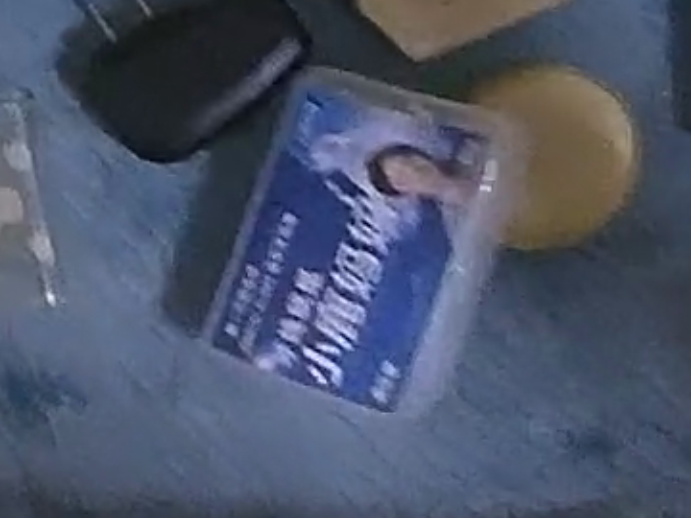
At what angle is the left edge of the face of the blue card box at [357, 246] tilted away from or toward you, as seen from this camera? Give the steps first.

Normal (right, down, forward): x=-0.35, y=0.09, z=-0.93
Result: Away by 20°

